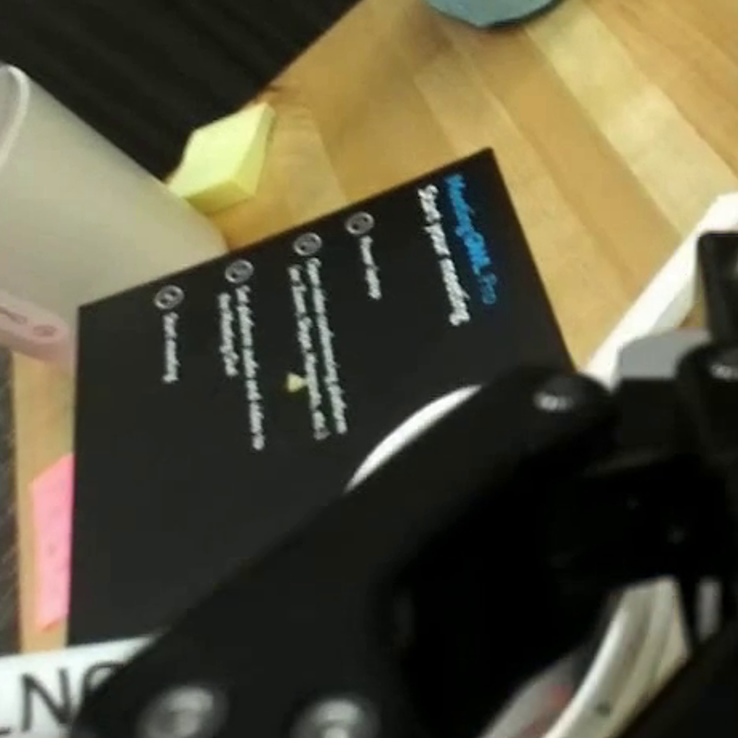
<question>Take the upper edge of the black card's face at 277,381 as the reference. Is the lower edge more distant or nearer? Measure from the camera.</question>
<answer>nearer</answer>
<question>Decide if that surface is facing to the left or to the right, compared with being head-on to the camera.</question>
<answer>to the left</answer>
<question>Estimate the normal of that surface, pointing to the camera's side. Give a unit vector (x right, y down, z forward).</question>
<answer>x=-0.38, y=-0.56, z=-0.74</answer>
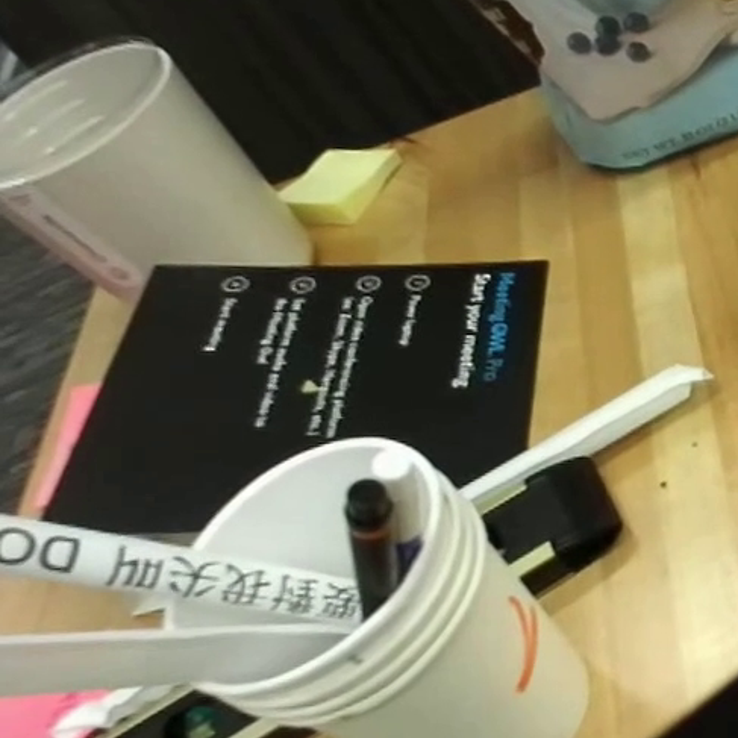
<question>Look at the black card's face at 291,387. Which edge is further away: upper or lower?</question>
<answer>the upper edge</answer>
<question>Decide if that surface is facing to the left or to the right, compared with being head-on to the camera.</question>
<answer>to the left</answer>
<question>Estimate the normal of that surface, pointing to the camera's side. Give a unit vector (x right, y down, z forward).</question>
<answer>x=-0.25, y=-0.67, z=-0.70</answer>
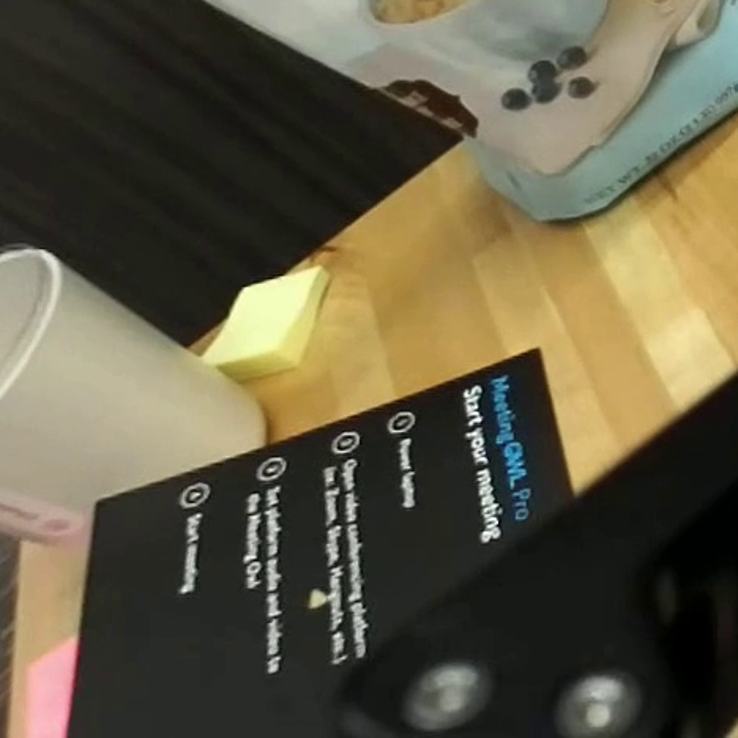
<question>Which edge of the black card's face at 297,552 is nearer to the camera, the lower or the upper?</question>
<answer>the lower edge</answer>
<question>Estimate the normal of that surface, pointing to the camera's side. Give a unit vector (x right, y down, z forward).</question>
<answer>x=-0.39, y=-0.59, z=-0.71</answer>
